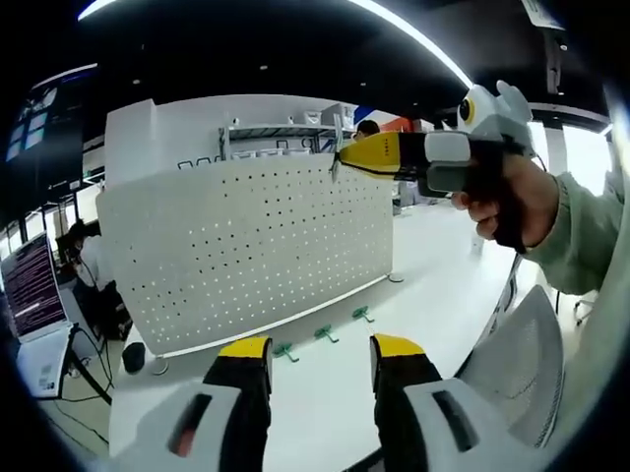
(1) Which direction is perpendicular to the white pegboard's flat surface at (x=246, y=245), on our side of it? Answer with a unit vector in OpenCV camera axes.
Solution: x=0.51, y=0.18, z=-0.84
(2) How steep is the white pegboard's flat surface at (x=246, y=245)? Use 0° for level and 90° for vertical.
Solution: 90 degrees
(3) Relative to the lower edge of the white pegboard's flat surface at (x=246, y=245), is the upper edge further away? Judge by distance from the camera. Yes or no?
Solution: No
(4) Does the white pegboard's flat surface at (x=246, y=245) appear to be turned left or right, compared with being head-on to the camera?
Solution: Right
